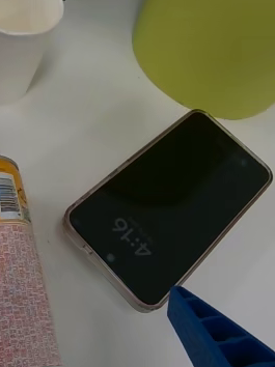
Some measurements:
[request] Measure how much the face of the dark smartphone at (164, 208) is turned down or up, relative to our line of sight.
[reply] Up by 29°
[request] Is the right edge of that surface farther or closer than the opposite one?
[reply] Farther
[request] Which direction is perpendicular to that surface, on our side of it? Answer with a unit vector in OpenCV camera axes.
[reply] (0.41, -0.49, -0.77)
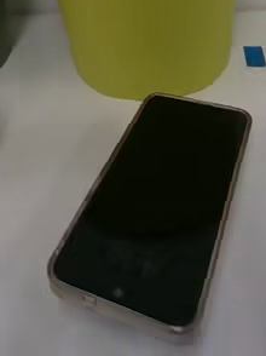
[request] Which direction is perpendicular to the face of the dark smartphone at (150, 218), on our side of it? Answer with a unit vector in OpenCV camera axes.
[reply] (-0.05, -0.70, -0.71)
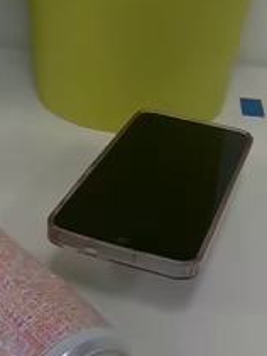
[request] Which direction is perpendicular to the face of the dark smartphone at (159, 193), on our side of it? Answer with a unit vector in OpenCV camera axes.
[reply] (0.09, -0.87, -0.49)
